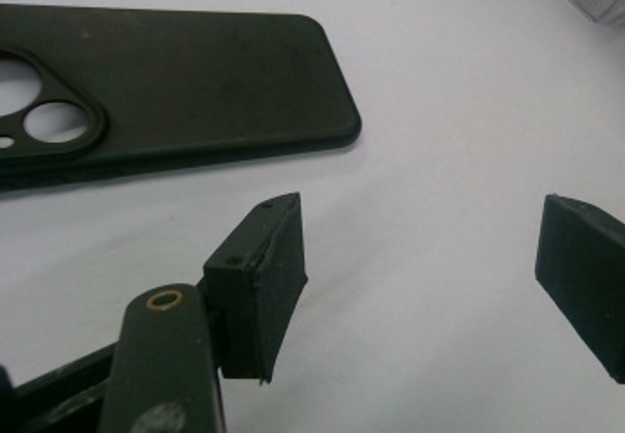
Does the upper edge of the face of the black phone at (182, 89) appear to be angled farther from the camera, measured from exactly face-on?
Yep.
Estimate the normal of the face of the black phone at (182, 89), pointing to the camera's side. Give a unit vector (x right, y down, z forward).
(0.19, -0.41, -0.89)
